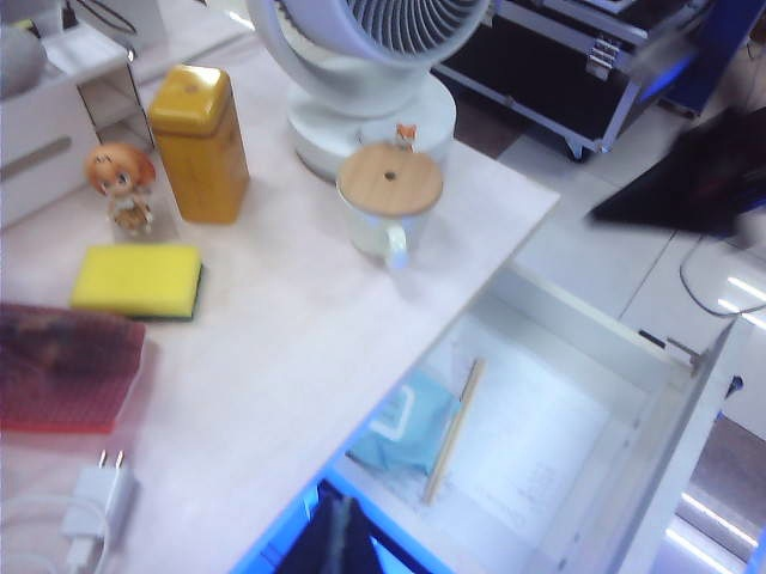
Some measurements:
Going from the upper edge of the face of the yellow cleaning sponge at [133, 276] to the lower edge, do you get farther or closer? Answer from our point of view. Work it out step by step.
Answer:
Normal (right, down, forward): (0.06, -0.57, -0.82)
Result: Closer.
